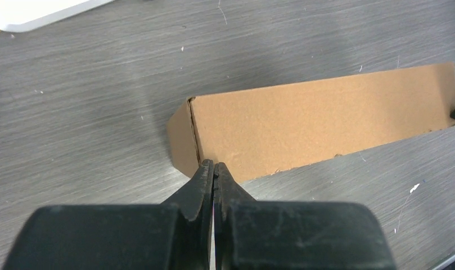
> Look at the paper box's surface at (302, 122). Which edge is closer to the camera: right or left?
the left edge
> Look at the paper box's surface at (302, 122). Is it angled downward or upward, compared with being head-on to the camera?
upward
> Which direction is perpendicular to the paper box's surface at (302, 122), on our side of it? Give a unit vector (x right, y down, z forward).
[0.33, -0.11, -0.94]
